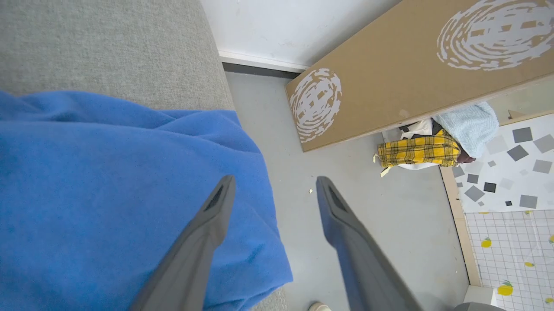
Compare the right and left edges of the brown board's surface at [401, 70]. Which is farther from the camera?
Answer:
left
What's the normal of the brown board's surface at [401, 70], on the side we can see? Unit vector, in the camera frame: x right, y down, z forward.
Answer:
[-0.75, 0.11, -0.65]
